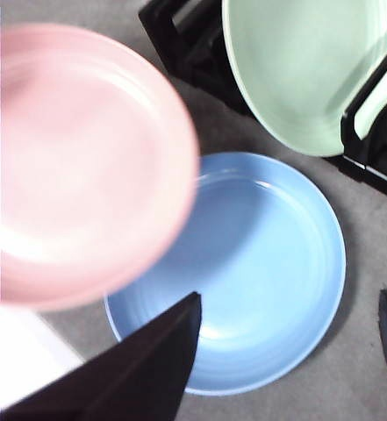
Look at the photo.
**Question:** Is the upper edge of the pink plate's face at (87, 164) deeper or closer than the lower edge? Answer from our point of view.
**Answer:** Deeper

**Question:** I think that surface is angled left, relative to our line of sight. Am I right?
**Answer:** Yes

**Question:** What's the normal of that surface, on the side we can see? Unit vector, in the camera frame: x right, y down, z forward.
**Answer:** x=-0.11, y=-0.11, z=-0.99

